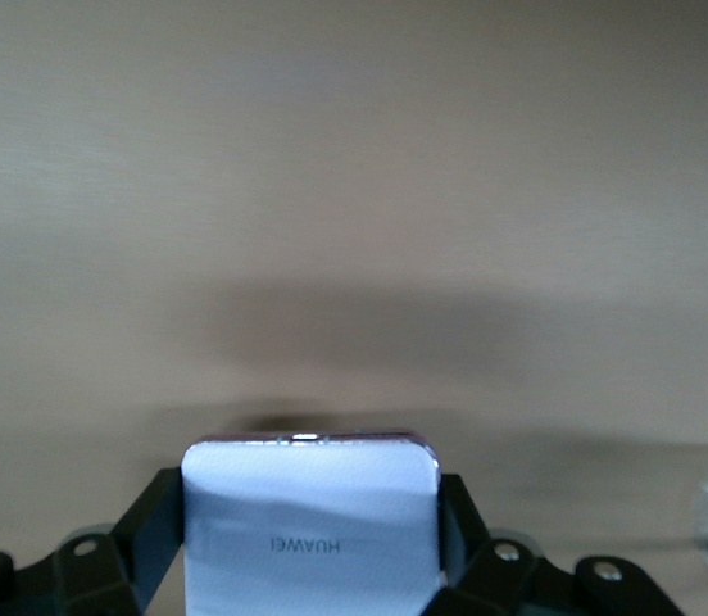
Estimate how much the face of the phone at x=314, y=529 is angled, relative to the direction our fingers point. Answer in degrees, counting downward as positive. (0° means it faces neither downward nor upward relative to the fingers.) -9
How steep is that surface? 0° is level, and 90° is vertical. 17°
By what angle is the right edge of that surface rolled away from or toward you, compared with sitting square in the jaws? toward by 7°
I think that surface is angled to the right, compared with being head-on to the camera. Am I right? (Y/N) N
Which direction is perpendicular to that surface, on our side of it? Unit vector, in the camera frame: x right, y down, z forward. x=-0.11, y=-0.05, z=-0.99
